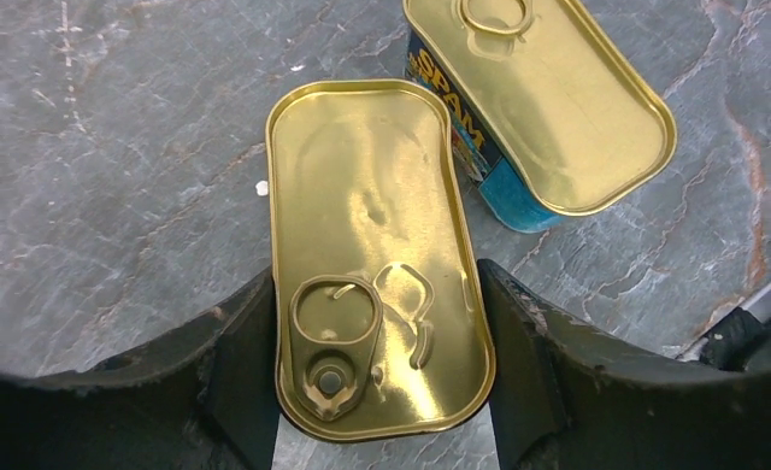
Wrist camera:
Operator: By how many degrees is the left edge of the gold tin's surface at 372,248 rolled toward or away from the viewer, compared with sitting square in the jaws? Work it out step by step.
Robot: Normal (right, down, forward): [0.00, -0.28, -0.96]
Line between the fingertips: [1.00, -0.01, -0.01]
Result: 1 degree toward the viewer.
